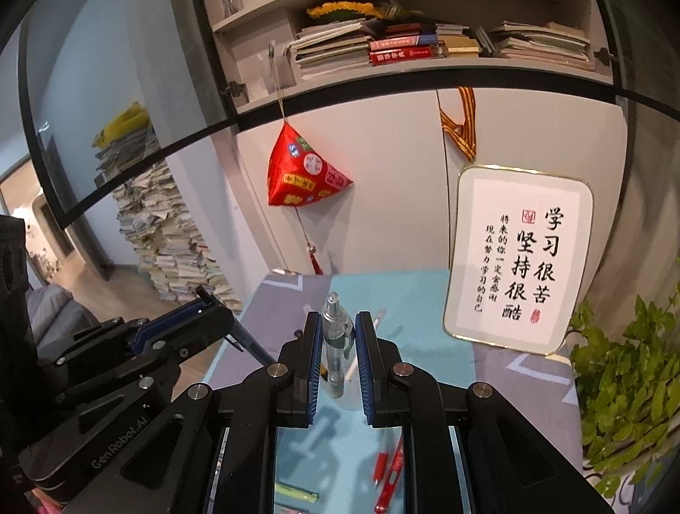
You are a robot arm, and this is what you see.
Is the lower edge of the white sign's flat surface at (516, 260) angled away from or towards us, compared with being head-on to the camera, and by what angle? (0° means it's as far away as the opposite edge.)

13 degrees away

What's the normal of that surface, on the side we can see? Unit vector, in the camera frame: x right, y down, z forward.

x=-0.57, y=0.22, z=-0.79

